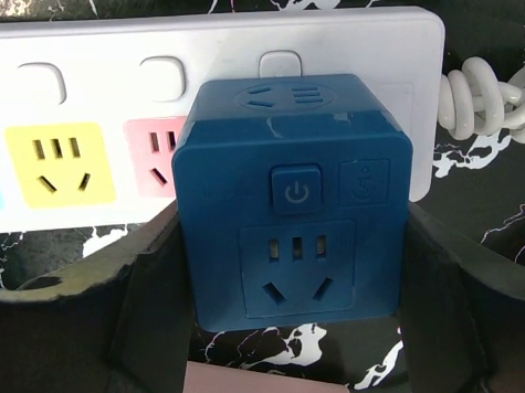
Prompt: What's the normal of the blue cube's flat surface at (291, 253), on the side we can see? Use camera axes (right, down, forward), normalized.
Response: [0.00, 0.44, -0.90]

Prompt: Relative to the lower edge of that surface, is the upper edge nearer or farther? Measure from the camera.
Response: nearer

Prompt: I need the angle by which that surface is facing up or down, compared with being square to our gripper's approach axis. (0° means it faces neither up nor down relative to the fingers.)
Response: 31 degrees up

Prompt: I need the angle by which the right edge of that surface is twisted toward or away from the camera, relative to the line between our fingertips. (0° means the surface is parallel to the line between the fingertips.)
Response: 5 degrees away from the camera

